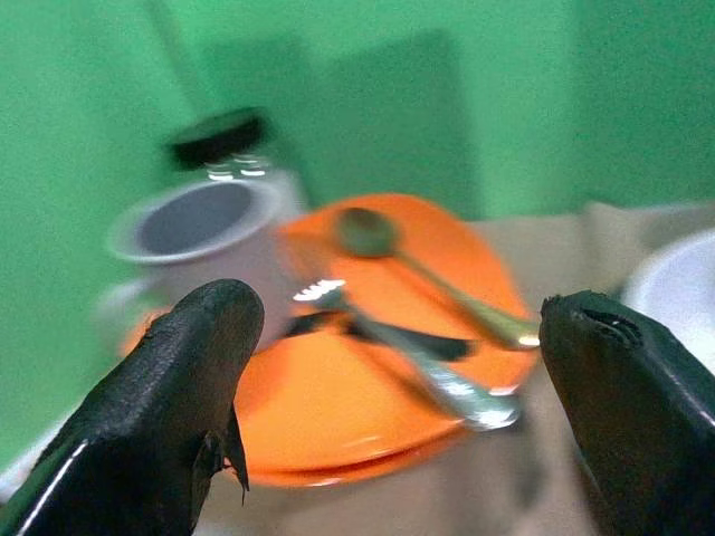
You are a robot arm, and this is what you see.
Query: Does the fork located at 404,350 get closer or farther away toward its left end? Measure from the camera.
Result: Farther away
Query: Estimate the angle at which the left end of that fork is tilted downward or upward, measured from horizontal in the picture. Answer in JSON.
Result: {"direction": "up", "degrees": 37}
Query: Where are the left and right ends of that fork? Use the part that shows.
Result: 308,276 and 509,430
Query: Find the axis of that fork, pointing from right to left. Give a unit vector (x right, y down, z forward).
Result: x=-0.51, y=-0.31, z=0.80
